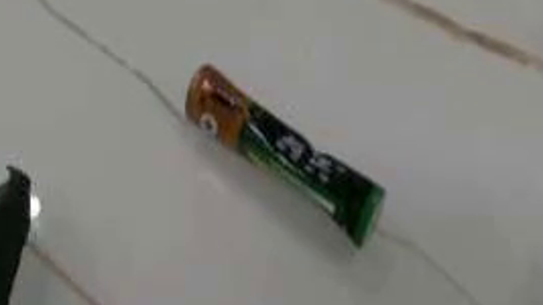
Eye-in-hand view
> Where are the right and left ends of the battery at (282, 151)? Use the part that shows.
(378, 215) and (187, 87)
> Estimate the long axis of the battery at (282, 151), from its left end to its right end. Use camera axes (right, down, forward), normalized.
(0.83, 0.42, -0.35)
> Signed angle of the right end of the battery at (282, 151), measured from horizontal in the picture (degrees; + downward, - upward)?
34
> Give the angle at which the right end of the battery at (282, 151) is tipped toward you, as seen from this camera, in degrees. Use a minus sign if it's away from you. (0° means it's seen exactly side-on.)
20
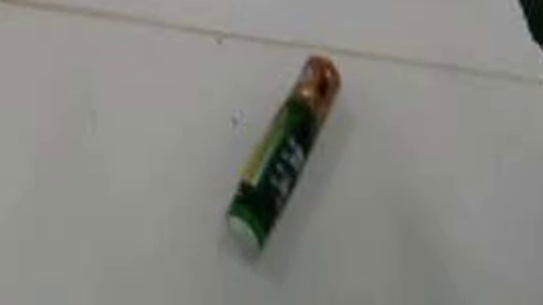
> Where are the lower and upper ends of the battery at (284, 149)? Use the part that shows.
(237, 237) and (331, 63)
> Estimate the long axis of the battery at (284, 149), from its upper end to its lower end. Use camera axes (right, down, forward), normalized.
(-0.52, 0.69, -0.50)
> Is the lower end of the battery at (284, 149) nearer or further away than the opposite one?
nearer
